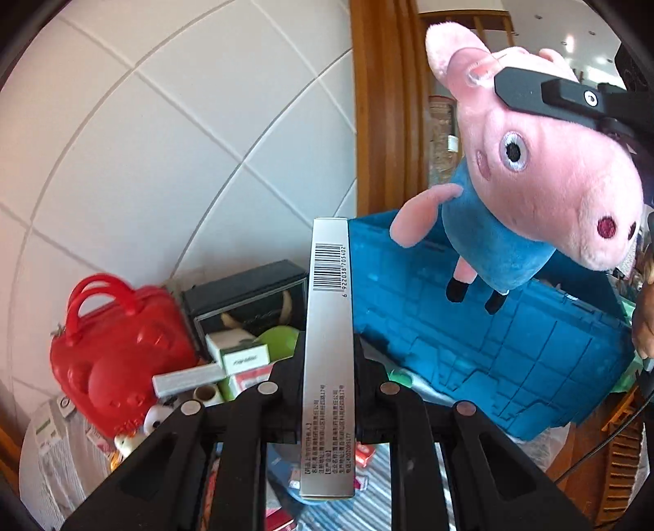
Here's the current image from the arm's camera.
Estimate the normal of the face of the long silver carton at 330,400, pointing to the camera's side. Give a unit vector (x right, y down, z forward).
x=0.00, y=-0.65, z=-0.76
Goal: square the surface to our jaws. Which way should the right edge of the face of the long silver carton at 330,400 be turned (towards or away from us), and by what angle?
Turn it 1 deg away from us.
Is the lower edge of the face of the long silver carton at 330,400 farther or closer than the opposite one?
Closer.
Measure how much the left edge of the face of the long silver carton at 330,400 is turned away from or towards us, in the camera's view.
1 deg towards.
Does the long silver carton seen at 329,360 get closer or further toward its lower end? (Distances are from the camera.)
Closer.
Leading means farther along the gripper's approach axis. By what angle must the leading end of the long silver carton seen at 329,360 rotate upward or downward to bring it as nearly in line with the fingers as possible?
Turn it 37 deg down.
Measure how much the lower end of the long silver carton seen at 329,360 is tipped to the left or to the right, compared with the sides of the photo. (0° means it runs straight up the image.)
0 deg.
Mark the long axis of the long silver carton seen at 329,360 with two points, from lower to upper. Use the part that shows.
329,499 and 328,217
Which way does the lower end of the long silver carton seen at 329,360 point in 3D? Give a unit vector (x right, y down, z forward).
x=0.00, y=0.77, z=-0.64
